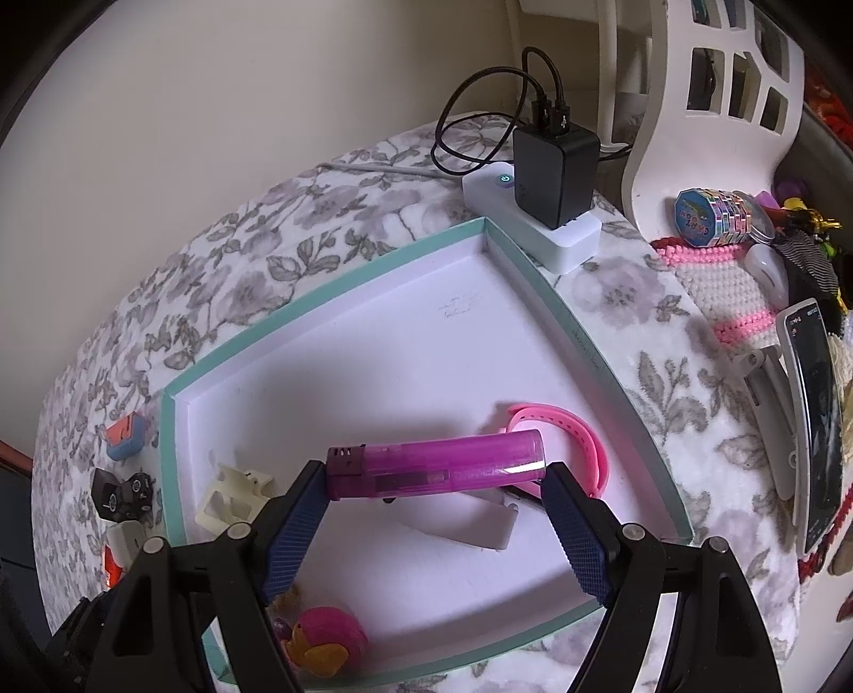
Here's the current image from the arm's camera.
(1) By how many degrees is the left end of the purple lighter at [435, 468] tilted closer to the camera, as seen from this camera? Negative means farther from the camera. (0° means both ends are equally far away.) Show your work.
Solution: Ends: left [325, 476]; right [544, 453]
Axis, right to left (right, down, forward): x=-0.99, y=0.10, z=-0.02
Result: 0
